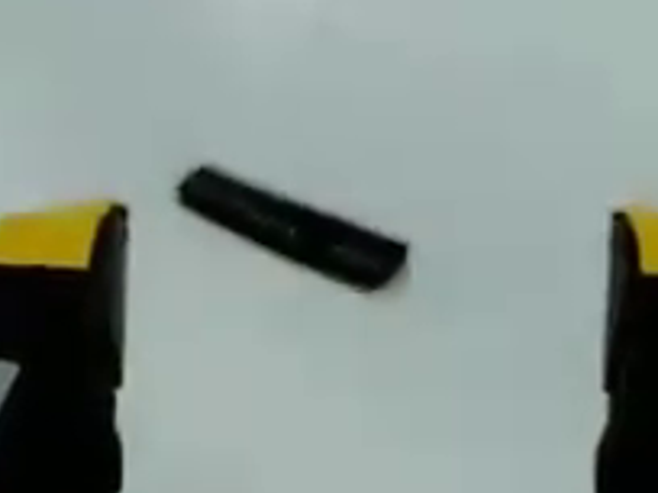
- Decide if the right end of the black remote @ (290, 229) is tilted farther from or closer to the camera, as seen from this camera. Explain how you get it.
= Ends: right (400, 272); left (182, 180)
Axis, left to right (right, down, forward): [0.84, 0.35, -0.41]
Result: Closer.
